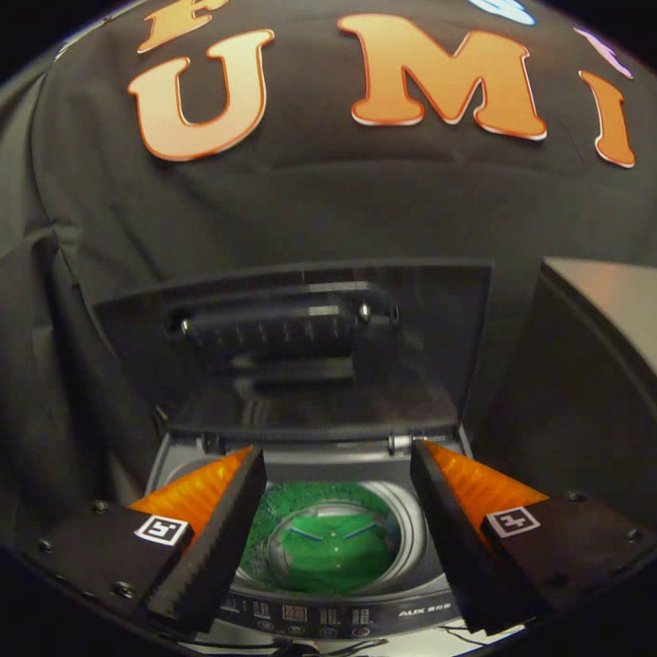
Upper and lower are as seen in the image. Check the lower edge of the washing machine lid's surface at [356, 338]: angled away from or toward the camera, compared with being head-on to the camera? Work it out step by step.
Normal (right, down, forward): (-0.04, 0.52, -0.85)
Result: Away.
